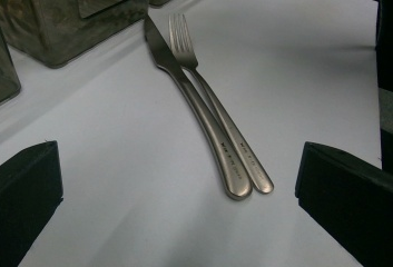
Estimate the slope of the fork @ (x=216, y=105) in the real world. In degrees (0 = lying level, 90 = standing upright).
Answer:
0 degrees
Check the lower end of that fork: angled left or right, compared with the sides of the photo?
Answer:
right
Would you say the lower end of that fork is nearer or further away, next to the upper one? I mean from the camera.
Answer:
nearer
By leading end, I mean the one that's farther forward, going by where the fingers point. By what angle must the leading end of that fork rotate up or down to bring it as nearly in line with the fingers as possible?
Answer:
turn it down by 34 degrees
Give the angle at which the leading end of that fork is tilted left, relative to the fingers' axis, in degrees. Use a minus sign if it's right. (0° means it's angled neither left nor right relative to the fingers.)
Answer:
19
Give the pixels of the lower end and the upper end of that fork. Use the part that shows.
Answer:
(x=269, y=192) and (x=164, y=20)
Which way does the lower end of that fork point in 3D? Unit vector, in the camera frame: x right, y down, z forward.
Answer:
[0.36, 0.76, -0.55]
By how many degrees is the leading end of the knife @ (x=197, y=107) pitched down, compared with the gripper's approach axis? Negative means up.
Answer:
-34
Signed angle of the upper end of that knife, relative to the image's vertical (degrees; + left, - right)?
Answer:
32
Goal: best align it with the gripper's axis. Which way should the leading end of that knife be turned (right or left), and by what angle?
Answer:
turn it right by 23 degrees
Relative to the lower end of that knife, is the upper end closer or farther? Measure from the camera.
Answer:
farther
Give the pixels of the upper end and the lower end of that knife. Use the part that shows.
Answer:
(x=142, y=19) and (x=251, y=195)
